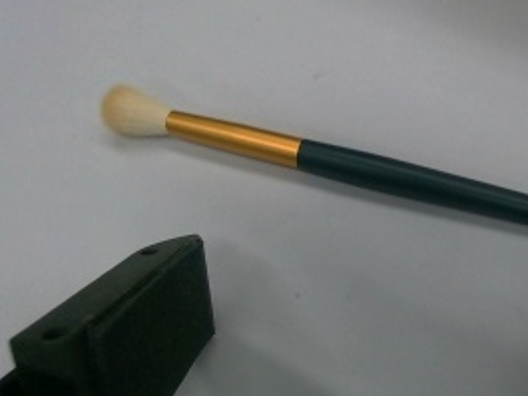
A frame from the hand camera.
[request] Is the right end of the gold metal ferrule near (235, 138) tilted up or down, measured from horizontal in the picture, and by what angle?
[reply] Down by 14 degrees
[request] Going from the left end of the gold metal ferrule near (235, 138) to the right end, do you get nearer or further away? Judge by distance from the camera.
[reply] Nearer
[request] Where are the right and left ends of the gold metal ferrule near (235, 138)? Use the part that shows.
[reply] (298, 153) and (165, 122)
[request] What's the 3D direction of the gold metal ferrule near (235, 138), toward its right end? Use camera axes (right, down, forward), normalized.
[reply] (0.90, 0.23, -0.37)
